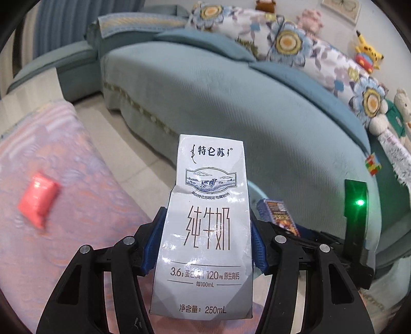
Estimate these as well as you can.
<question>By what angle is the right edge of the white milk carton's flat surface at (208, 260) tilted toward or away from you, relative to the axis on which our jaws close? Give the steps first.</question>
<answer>Normal (right, down, forward): x=0.02, y=-0.68, z=-0.73
Line between the fingertips: x=1.00, y=0.01, z=0.01
Result: away by 1 degree</answer>
